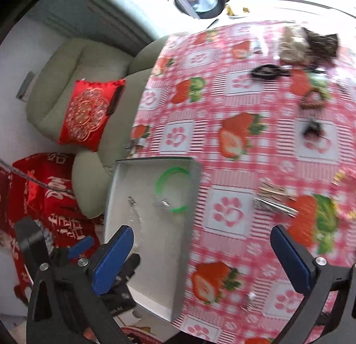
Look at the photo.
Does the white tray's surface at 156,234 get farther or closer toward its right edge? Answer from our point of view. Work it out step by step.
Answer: Normal (right, down, forward): x=-0.55, y=-0.24, z=-0.80
Result: closer
